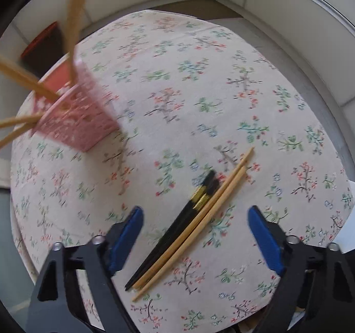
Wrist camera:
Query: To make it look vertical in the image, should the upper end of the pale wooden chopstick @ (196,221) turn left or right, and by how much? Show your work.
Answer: Ends: upper (252,147); lower (134,288)
Result: turn it 40 degrees left
